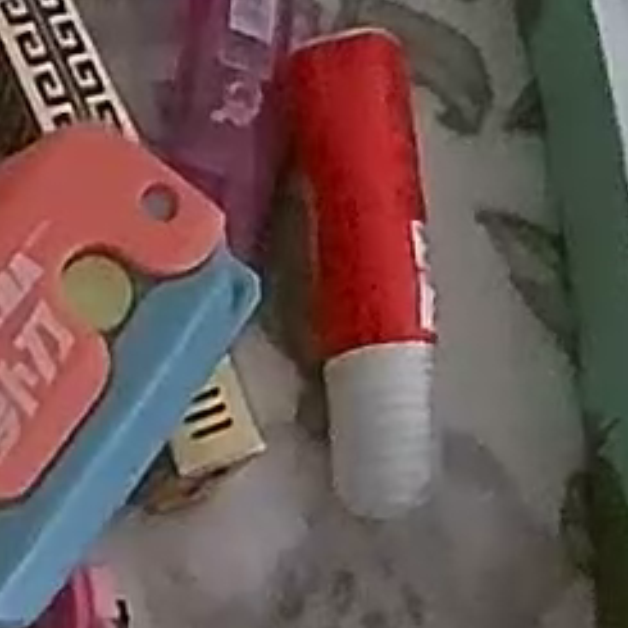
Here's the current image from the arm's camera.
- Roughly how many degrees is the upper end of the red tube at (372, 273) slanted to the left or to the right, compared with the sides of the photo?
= 5 deg left
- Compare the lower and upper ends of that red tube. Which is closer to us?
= lower
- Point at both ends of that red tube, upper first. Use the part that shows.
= (342, 33) and (386, 516)
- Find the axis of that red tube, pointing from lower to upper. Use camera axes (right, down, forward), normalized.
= (-0.09, -0.97, 0.21)
